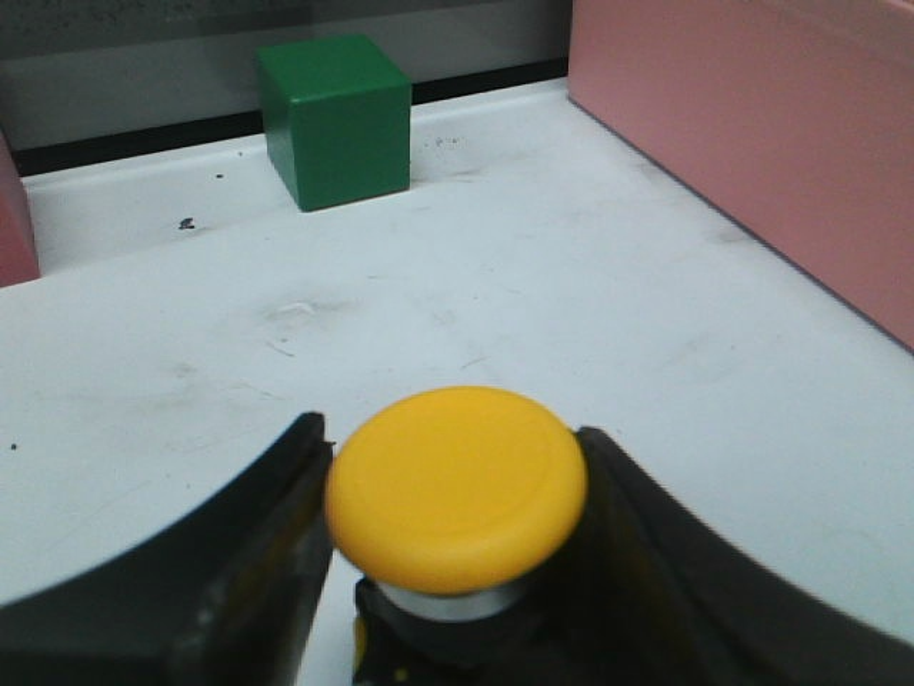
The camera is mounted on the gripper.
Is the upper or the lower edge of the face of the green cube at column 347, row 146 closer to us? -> upper
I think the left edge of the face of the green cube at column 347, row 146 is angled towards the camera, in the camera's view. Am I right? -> yes
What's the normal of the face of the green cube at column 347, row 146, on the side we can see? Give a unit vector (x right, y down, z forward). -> [0.43, 0.65, -0.62]
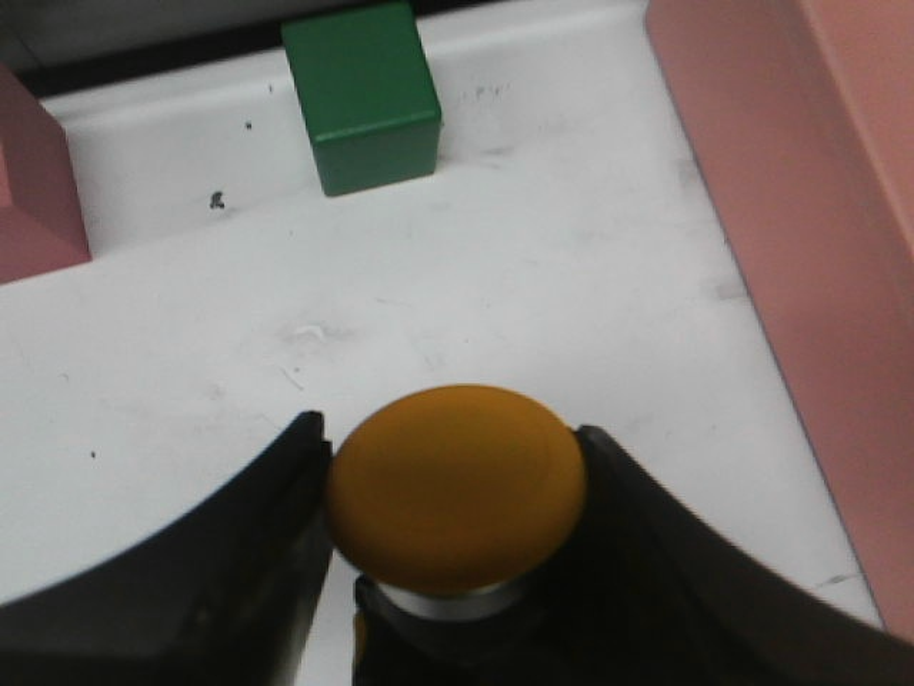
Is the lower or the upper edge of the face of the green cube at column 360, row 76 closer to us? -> lower
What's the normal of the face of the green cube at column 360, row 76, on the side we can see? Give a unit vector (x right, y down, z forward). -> [0.07, -0.13, -0.99]
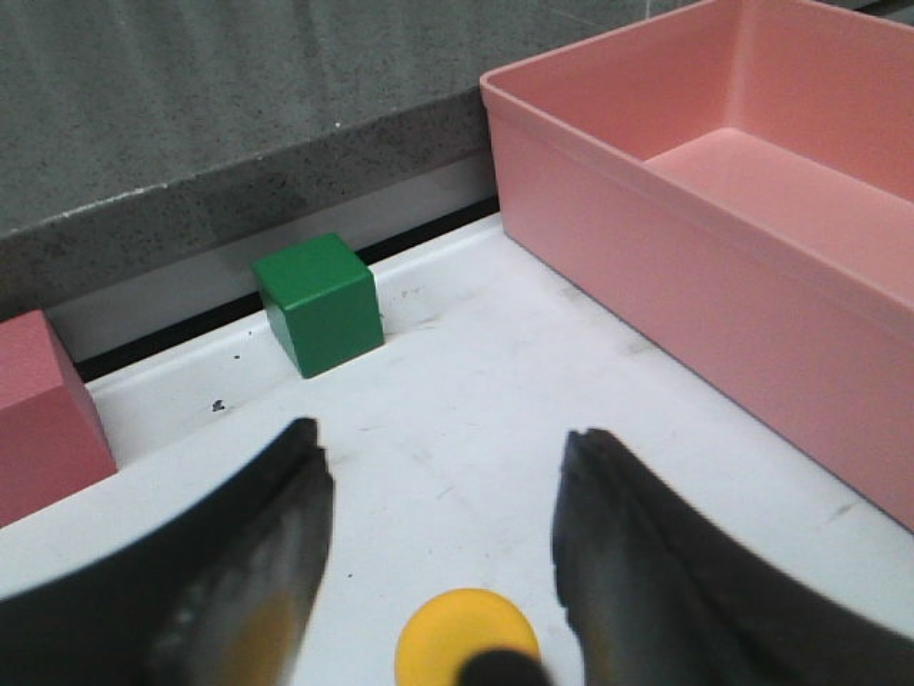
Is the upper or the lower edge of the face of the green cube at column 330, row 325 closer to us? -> upper
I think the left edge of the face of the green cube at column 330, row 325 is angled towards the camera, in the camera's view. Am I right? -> yes
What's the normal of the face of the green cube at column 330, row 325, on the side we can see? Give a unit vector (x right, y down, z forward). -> [0.51, 0.55, -0.66]
